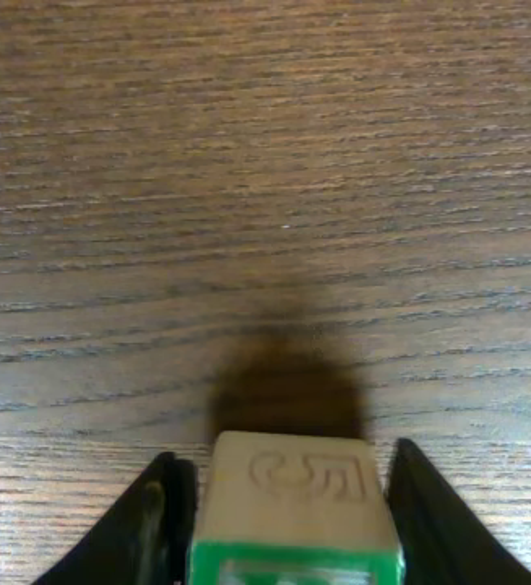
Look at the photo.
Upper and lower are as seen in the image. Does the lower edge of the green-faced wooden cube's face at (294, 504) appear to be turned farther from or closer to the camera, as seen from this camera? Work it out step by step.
Normal (right, down, forward): x=0.07, y=-0.95, z=-0.30
Result: closer

